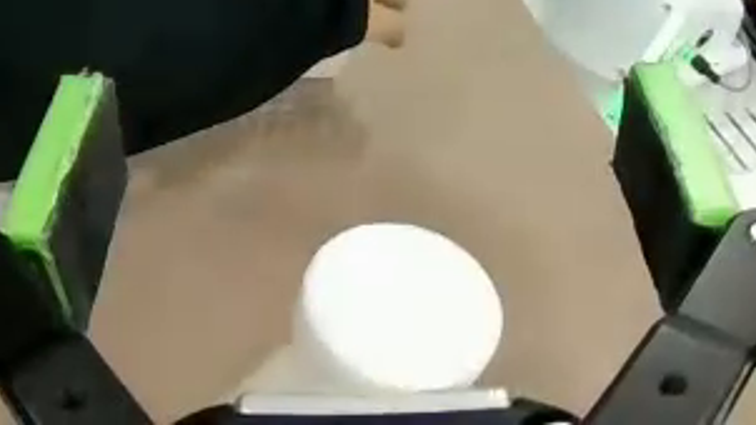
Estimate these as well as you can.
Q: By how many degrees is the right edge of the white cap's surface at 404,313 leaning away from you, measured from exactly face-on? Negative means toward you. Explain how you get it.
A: Normal (right, down, forward): [0.24, -0.62, -0.75]
Result: 18
